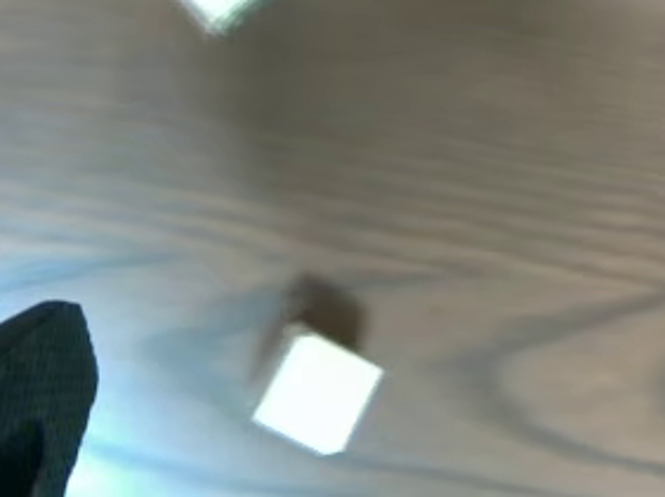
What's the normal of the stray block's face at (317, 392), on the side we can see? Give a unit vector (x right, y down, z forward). [0.22, 0.11, -0.97]
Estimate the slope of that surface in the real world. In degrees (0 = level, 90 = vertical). 3°
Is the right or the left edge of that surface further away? the right edge
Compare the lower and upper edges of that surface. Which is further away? the lower edge
